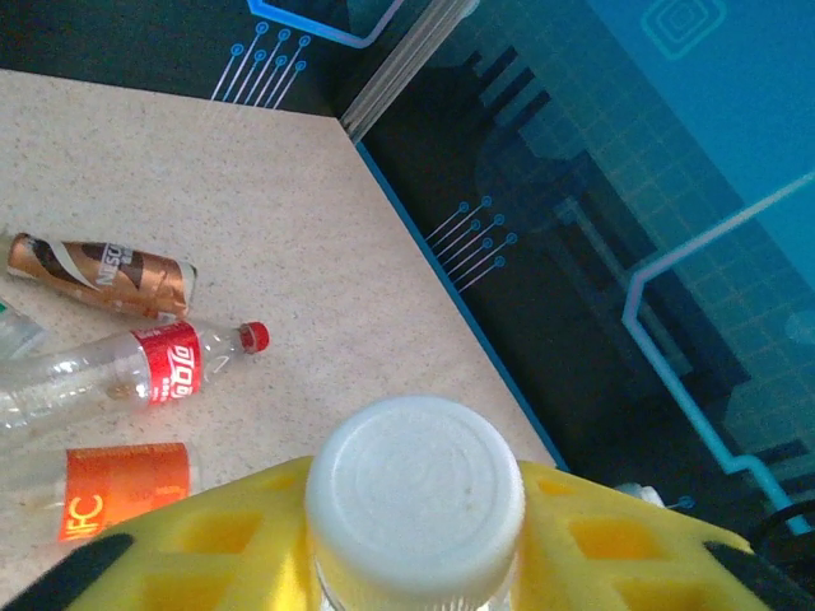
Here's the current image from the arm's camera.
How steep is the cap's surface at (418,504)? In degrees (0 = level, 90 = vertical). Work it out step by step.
Normal (right, down, forward): (0.02, -0.74, -0.67)
Up: (0.63, -0.51, -0.59)
Result: 38°.
